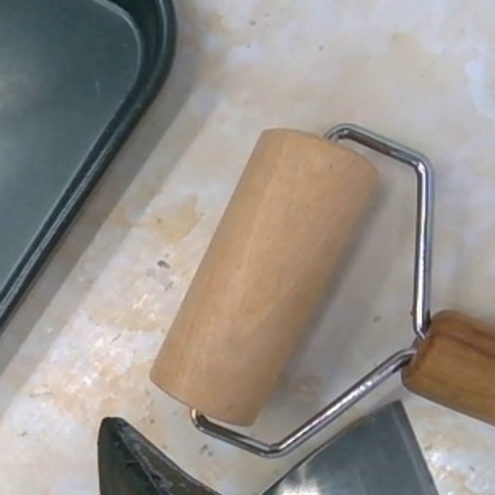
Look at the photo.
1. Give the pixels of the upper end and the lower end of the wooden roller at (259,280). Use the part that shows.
(322,139) and (199,412)
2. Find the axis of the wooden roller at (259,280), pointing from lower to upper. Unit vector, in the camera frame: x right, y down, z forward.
x=0.38, y=-0.92, z=0.05
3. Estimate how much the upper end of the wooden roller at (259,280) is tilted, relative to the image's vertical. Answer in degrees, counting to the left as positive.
-24
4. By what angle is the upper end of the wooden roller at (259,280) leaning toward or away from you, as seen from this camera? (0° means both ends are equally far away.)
1 degree away from me
